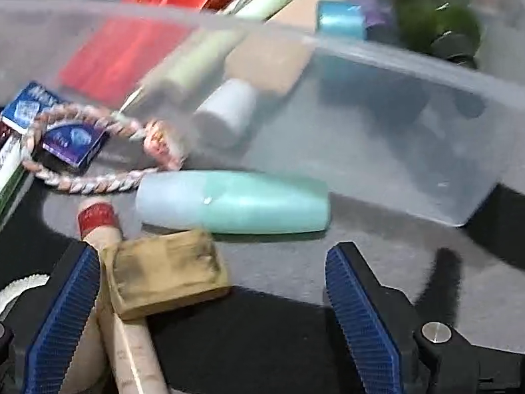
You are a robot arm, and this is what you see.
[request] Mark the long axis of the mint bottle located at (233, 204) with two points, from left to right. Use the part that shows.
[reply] (135, 197) and (331, 208)
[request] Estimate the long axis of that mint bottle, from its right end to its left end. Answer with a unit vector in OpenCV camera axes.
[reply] [-1.00, -0.05, 0.07]
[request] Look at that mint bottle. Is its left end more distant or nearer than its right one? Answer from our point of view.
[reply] More distant
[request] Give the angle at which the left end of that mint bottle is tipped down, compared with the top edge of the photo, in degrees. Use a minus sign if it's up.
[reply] -3
